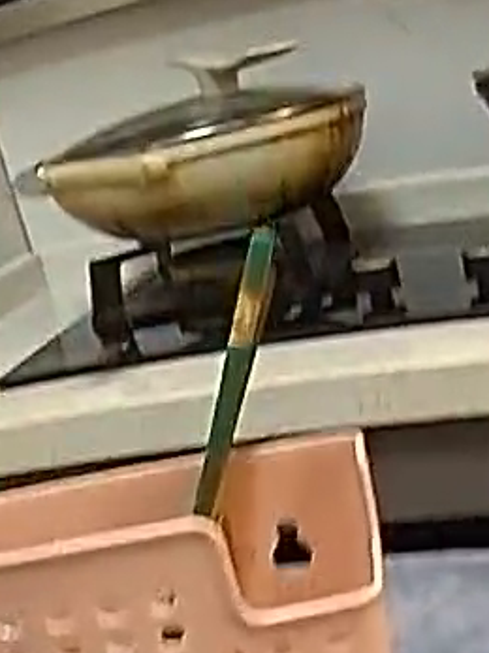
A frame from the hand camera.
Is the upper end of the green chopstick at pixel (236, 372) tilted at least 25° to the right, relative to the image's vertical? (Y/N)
N
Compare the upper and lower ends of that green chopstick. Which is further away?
Lower.
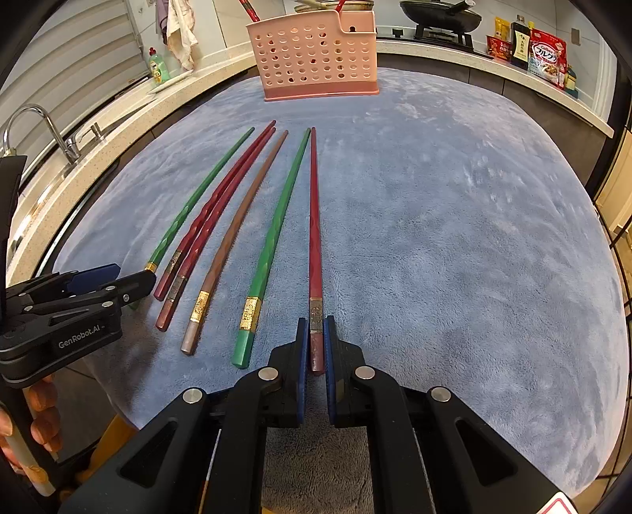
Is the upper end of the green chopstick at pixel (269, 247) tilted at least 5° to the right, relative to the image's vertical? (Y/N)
Y
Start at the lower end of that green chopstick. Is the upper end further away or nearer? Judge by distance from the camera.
Further away.
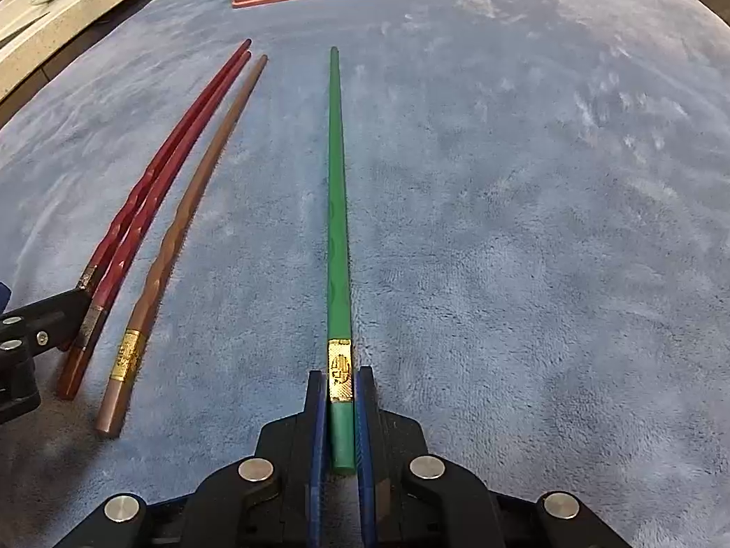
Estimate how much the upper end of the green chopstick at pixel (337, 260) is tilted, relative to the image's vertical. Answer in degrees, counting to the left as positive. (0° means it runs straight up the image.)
1
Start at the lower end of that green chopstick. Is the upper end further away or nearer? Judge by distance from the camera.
Further away.
